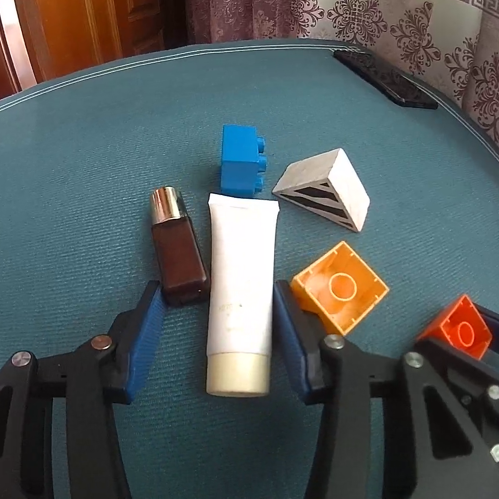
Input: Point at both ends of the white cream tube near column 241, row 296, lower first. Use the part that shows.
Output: column 234, row 396 and column 246, row 194
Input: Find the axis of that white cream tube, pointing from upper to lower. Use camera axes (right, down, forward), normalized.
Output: x=-0.02, y=0.80, z=-0.60
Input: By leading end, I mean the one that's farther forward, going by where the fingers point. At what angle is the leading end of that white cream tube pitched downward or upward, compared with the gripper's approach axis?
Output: upward by 31°
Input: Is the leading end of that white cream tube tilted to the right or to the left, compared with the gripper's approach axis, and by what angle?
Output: to the right by 7°
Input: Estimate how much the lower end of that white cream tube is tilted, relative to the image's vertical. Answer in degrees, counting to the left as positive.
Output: 3
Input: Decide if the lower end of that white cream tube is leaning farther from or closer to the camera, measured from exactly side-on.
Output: closer to the camera
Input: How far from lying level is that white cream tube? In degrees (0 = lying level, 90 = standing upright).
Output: 5°
